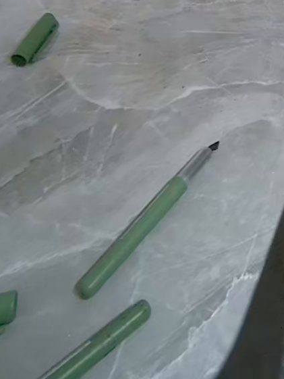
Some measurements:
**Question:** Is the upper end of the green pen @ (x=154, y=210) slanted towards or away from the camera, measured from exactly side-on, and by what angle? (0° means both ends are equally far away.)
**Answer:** 27 degrees away from the camera

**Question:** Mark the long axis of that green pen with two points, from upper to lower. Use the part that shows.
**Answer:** (x=216, y=139) and (x=79, y=296)

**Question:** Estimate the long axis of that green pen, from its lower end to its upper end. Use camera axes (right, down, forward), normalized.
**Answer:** x=0.64, y=-0.62, z=0.46

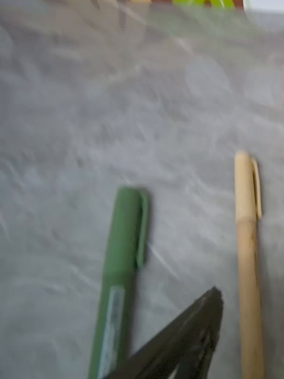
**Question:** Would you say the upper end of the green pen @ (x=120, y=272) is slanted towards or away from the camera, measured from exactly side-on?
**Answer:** away from the camera

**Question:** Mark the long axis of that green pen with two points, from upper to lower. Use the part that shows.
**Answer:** (x=134, y=187) and (x=103, y=377)

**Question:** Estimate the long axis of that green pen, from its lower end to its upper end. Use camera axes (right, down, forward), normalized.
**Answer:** x=0.08, y=-0.80, z=0.59

